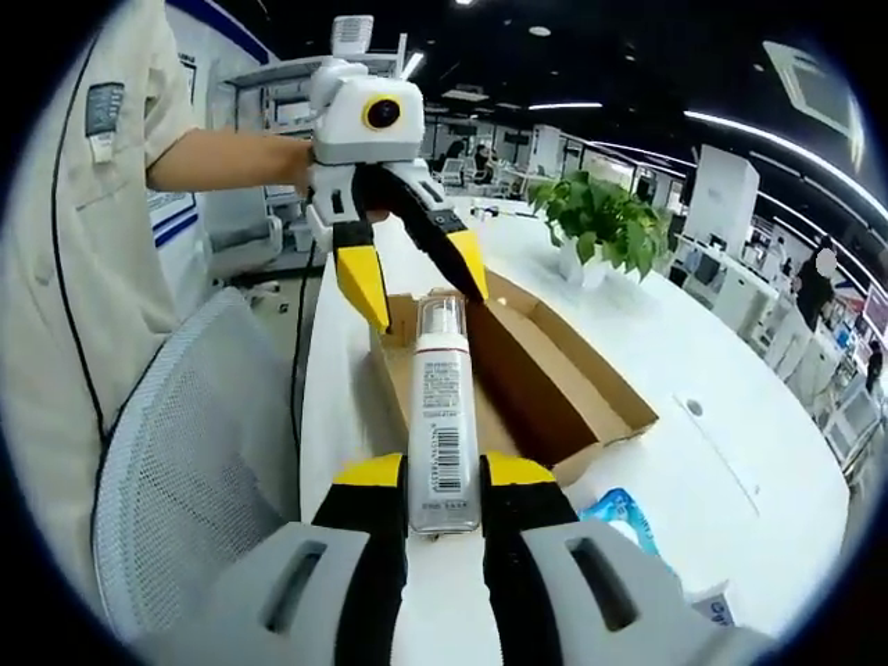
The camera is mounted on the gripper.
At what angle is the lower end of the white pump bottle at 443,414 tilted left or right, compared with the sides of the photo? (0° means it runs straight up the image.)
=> 1 degree right
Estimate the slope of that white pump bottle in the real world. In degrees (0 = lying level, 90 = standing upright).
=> 11 degrees
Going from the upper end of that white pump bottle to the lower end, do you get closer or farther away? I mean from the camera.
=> Closer
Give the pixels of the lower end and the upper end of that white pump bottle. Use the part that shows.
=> 446,535 and 440,292
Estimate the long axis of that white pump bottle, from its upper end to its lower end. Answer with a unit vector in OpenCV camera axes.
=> [0.02, 0.73, -0.69]
